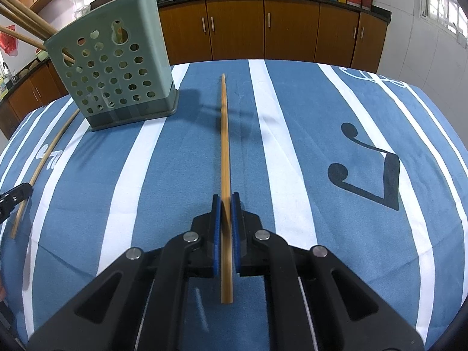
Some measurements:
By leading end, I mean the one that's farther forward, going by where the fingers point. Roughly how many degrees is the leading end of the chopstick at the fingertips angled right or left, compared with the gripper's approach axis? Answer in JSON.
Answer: {"direction": "left", "degrees": 1}
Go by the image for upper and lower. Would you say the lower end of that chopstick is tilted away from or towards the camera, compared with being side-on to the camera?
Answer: Towards
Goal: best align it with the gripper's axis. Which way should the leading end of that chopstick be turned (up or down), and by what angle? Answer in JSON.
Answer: {"turn": "down", "degrees": 34}
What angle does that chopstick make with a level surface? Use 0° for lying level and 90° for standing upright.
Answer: 1°
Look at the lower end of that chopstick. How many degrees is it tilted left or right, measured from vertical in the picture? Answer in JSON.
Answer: {"direction": "right", "degrees": 1}
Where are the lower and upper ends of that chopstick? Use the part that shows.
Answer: x=227, y=303 and x=223, y=73
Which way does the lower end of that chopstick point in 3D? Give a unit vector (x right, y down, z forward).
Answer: [0.04, 0.82, -0.57]
